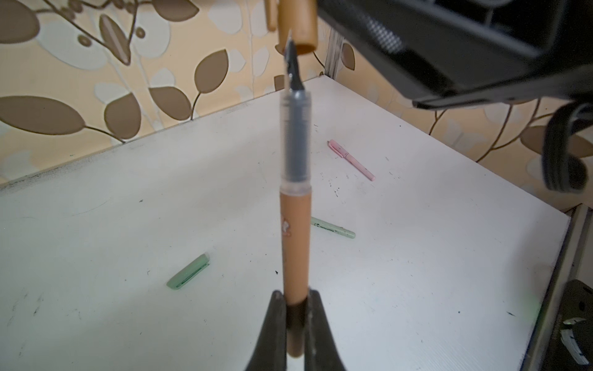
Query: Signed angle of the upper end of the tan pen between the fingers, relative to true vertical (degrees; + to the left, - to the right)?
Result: 8
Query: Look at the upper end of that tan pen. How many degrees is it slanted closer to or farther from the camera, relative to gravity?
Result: farther from the camera by 32°
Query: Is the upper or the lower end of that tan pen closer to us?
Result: the upper end
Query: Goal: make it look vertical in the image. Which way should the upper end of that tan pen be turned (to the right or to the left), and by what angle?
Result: turn it to the right by 1°
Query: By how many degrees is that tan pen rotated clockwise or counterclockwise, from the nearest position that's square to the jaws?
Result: counterclockwise by 1°
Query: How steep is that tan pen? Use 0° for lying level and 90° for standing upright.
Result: 58°
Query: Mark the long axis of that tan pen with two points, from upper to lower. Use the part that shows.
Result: (x=293, y=34) and (x=298, y=356)
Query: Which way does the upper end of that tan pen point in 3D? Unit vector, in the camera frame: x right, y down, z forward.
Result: [-0.02, -0.95, -0.30]
